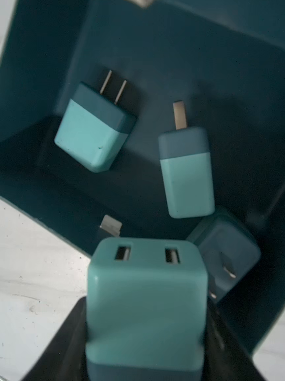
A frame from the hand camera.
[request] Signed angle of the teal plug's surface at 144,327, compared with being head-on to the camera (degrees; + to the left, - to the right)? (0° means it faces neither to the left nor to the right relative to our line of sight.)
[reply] 4
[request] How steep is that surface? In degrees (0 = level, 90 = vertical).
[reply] 10°.
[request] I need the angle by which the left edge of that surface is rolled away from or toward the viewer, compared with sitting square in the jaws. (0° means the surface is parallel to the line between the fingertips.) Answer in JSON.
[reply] {"direction": "away", "degrees": 3}
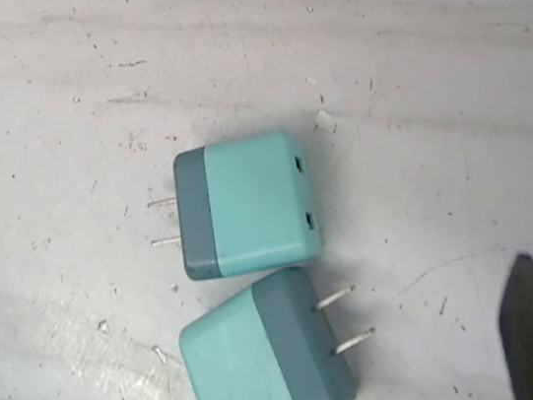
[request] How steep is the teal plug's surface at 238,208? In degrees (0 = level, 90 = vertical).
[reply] 3°.
